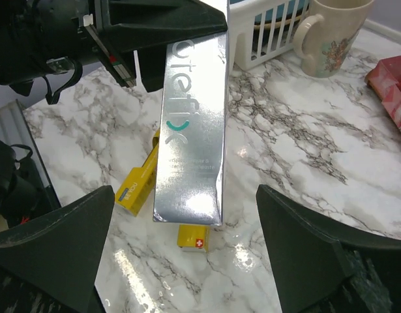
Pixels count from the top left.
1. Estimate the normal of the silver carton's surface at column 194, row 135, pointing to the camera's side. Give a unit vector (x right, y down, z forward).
(-0.14, -0.25, -0.96)
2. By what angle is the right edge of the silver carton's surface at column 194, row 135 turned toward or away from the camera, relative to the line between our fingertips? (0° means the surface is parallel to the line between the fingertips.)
toward by 9°
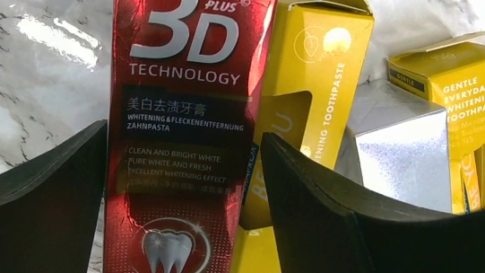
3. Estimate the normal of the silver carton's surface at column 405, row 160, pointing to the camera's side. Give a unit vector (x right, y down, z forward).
(0.17, 0.40, -0.90)
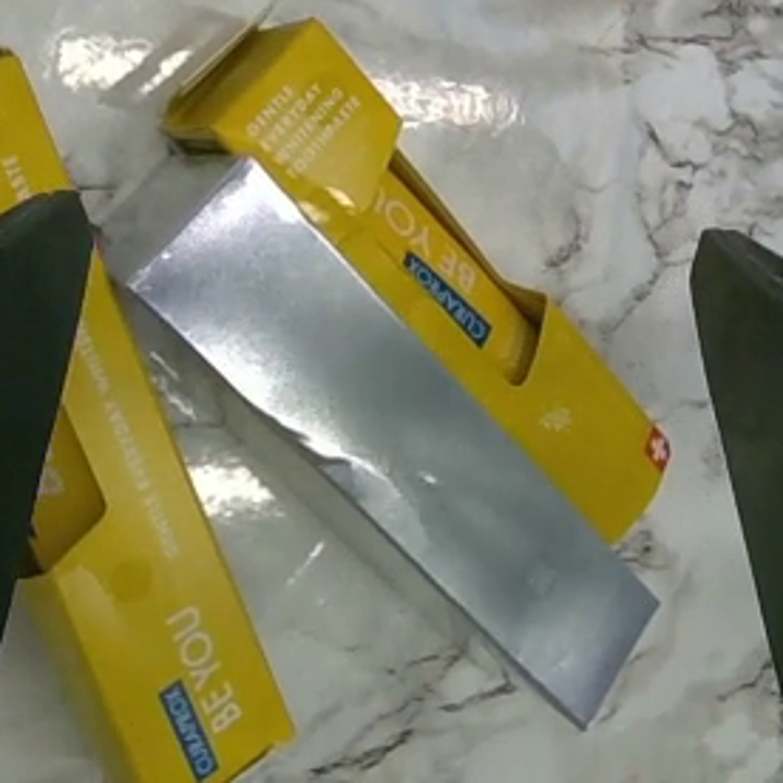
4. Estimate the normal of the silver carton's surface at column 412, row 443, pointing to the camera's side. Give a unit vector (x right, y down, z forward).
(0.52, 0.17, -0.83)
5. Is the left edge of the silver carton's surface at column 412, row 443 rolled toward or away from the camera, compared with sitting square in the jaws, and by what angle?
toward by 34°
